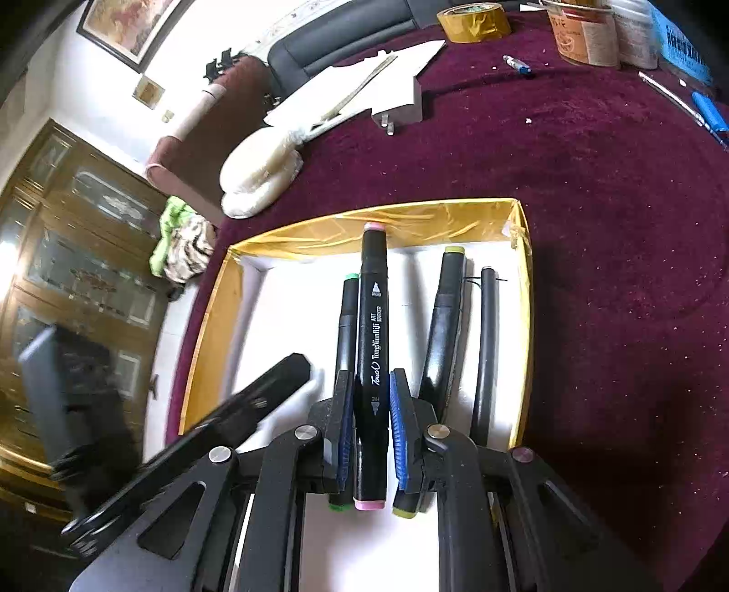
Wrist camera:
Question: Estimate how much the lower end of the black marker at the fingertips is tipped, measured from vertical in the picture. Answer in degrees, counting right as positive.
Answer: -1

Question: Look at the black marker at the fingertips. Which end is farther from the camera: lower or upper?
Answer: The upper end

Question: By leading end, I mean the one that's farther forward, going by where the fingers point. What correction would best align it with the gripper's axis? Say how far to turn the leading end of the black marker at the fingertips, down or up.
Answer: Turn it 51 degrees down

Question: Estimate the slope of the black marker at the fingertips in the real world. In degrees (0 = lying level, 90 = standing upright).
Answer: 3 degrees

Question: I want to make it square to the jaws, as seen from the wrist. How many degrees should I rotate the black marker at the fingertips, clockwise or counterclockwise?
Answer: Turn it 2 degrees counterclockwise

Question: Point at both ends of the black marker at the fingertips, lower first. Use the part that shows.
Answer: (x=369, y=510) and (x=375, y=222)

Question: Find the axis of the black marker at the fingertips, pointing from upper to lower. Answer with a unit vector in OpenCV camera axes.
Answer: [-0.03, 0.89, -0.45]

